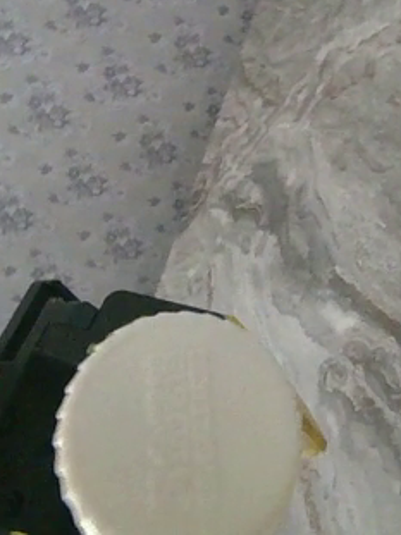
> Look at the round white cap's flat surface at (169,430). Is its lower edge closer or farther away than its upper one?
Closer.
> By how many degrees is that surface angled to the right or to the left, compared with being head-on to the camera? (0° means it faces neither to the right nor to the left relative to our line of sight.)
3 deg left.
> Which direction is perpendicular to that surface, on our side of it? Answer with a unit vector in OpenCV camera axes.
(-0.01, -0.49, -0.87)
